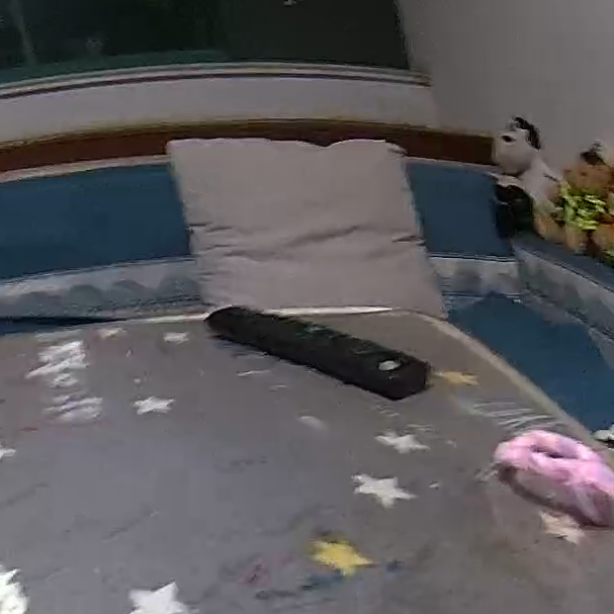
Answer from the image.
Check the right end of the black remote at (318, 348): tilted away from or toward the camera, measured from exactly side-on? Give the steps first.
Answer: Ends: right (428, 389); left (206, 314)
Axis, left to right (right, down, forward): [0.75, 0.16, -0.64]
Result: toward the camera
